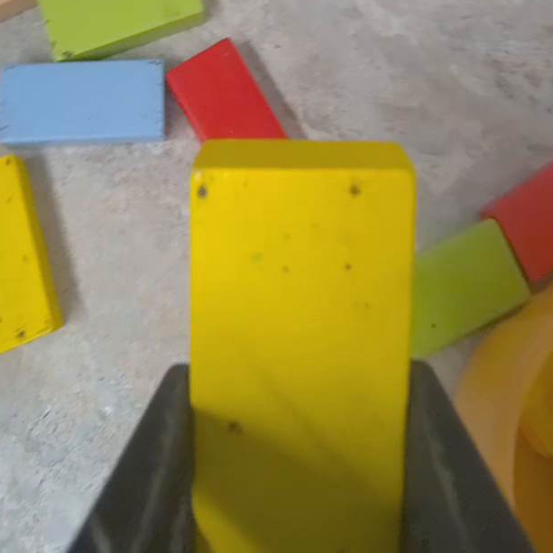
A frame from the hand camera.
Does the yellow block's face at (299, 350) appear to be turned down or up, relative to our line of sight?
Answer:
down
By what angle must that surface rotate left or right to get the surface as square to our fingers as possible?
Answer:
0 degrees
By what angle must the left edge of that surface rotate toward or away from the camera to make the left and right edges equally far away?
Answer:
0 degrees
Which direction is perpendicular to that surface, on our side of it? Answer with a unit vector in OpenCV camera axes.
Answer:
x=-0.04, y=0.41, z=-0.91
